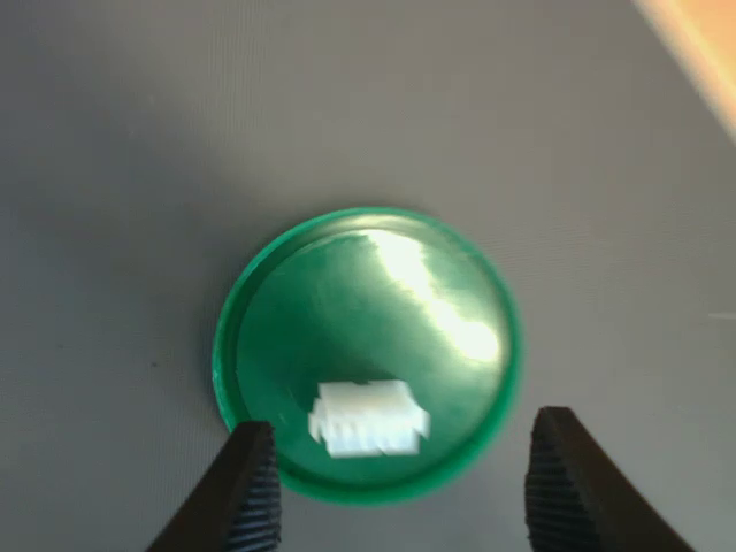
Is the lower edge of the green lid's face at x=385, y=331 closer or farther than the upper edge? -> farther
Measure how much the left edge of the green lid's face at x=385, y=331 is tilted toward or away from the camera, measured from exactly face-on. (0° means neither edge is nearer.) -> toward by 7°
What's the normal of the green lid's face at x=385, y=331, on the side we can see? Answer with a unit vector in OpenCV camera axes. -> [0.10, 0.19, -0.98]
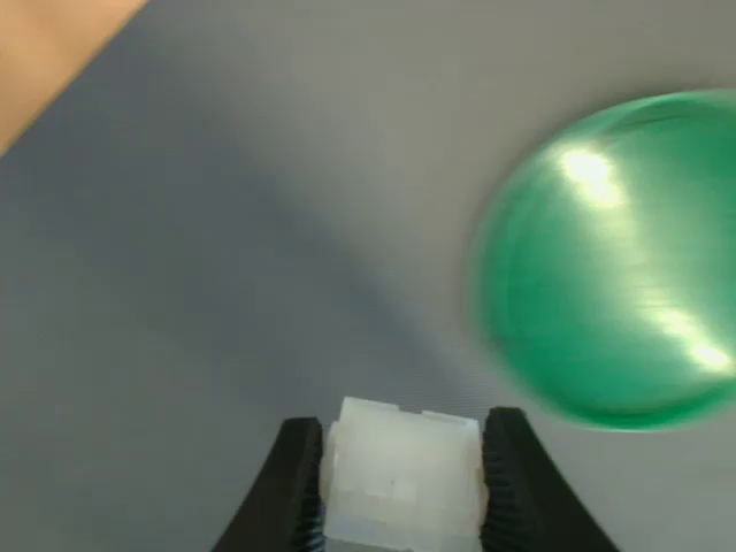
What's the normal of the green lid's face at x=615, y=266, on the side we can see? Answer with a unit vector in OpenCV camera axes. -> [0.00, 0.27, -0.96]
